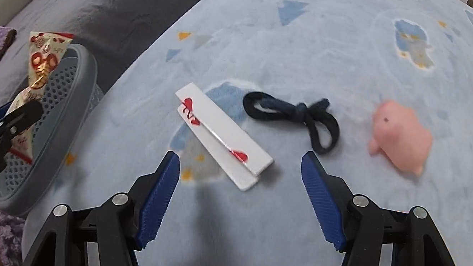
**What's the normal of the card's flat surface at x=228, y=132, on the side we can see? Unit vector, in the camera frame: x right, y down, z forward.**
[-0.10, -0.49, -0.86]

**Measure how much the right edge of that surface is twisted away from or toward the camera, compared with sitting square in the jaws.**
Toward by 5 degrees.

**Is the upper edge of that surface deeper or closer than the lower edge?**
Deeper.

